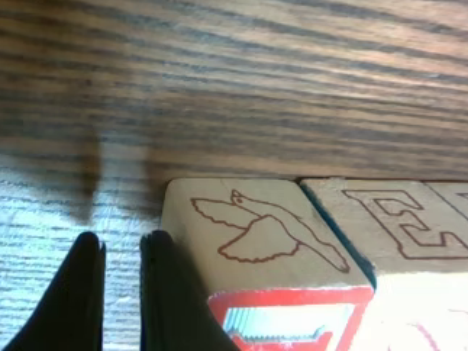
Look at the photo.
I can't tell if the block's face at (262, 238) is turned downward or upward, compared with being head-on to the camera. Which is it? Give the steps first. Normal (right, down, forward): x=0.21, y=-0.78, z=-0.59
Result: Up.
